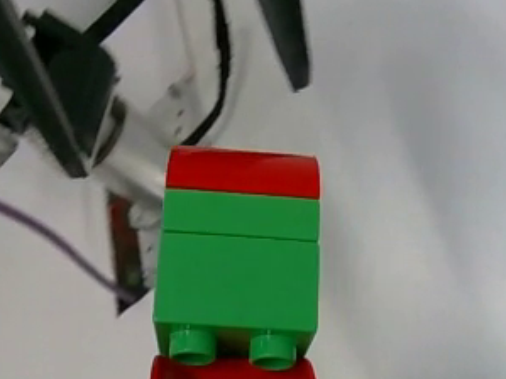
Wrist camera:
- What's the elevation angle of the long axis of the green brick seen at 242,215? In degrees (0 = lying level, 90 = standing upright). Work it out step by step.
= Ends: left 164,207; right 320,224
Axis, right to left (right, down, forward): [-0.99, -0.10, 0.01]
Up: [-0.63, -0.48, -0.62]
Result: 42 degrees
